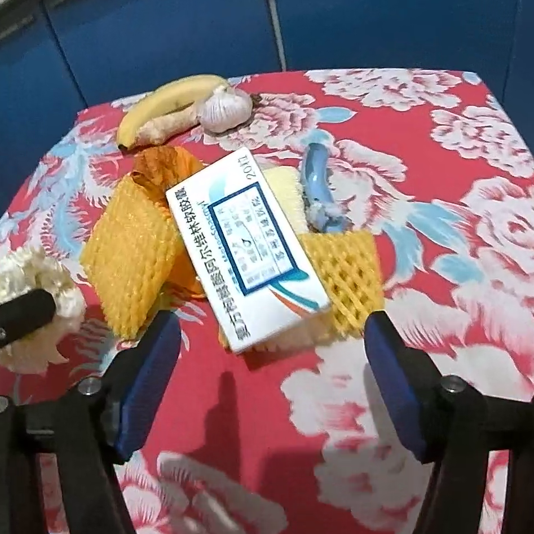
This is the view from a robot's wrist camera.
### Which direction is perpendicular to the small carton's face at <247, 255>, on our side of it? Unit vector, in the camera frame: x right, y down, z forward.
[-0.21, -0.13, -0.97]

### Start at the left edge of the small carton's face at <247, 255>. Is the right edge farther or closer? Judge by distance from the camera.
closer

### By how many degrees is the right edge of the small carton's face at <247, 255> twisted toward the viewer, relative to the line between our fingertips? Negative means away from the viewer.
11

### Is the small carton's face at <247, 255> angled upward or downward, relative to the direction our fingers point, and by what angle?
29° up

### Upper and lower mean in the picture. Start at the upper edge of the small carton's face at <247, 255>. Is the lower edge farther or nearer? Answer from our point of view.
nearer

